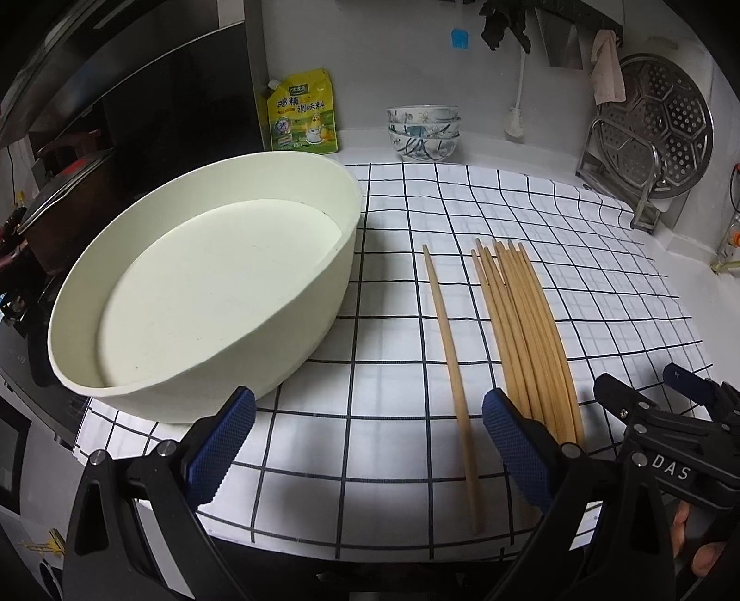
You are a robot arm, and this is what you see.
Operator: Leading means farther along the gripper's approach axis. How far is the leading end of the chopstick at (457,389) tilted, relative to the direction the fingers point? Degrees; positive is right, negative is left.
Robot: -2
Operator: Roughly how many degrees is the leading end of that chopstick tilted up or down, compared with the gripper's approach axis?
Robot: up by 34 degrees
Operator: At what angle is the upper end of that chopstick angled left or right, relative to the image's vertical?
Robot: left by 11 degrees
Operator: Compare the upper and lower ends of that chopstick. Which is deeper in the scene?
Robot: upper
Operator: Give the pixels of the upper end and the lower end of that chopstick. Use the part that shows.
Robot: (423,245) and (478,533)
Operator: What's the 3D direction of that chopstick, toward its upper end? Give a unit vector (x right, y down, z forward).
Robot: x=-0.03, y=-0.74, z=0.67
